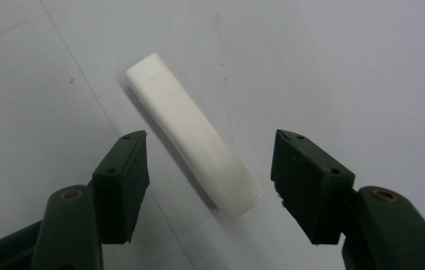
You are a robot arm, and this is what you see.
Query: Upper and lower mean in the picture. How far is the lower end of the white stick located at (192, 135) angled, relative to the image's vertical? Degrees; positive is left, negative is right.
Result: -37
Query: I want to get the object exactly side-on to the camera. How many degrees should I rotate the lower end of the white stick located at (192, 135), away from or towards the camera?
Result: turn it 1 degree towards the camera
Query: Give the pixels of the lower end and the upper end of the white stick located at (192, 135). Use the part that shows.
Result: (248, 209) and (137, 62)
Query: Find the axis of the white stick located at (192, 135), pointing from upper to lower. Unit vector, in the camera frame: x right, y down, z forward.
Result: [0.60, 0.80, 0.07]
